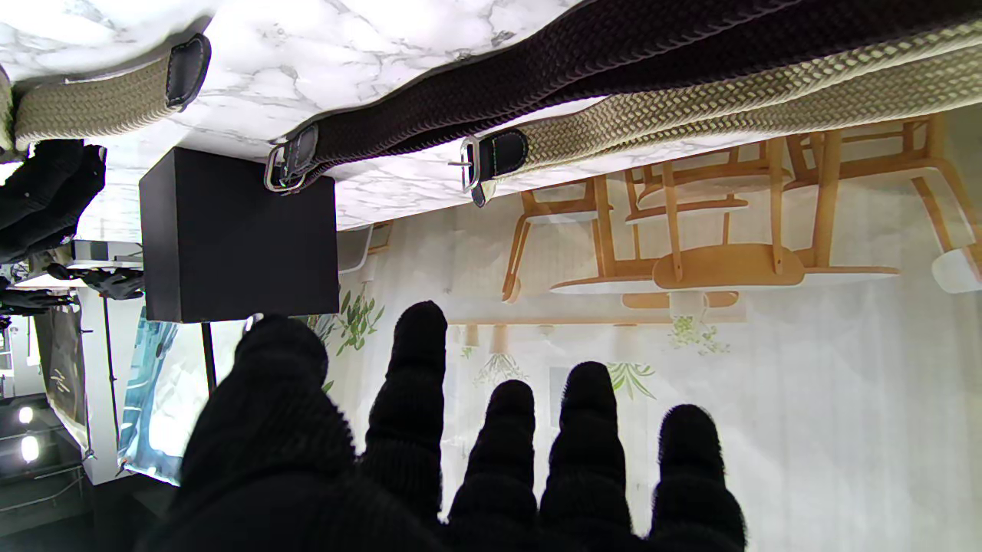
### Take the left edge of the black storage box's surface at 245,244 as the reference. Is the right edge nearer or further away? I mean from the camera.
further away

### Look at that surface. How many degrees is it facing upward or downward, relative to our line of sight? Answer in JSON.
{"direction": "up", "degrees": 3}

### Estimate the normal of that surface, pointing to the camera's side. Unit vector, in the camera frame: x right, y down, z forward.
x=0.76, y=0.01, z=-0.65

